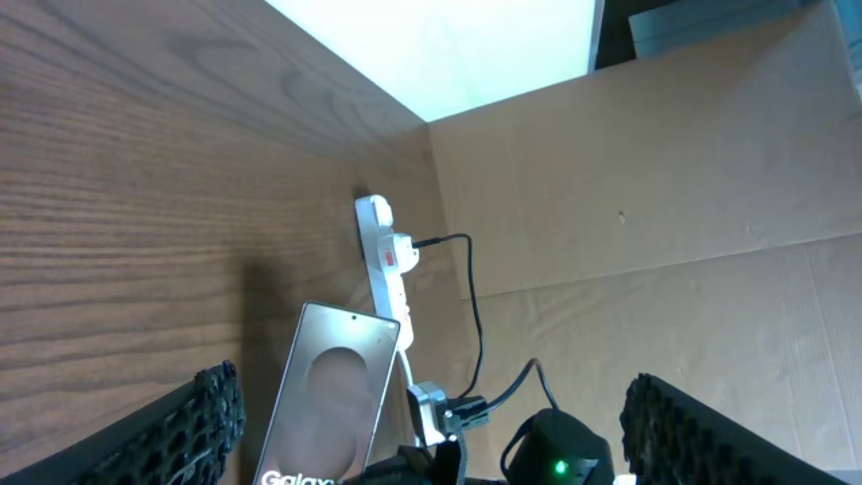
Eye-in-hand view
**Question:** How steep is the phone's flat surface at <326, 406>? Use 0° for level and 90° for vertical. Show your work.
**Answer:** Normal (right, down, forward): [0.34, -0.01, -0.94]
Up: [0.93, -0.19, -0.30]
Result: 53 deg

